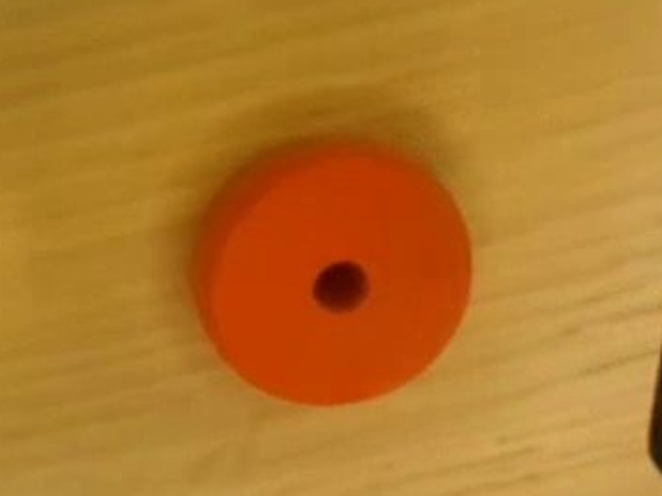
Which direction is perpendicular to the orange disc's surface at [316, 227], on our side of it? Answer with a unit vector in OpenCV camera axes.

(0.24, 0.36, -0.90)

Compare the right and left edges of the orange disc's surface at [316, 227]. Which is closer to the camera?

the left edge

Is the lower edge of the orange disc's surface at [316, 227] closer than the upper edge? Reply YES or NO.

NO

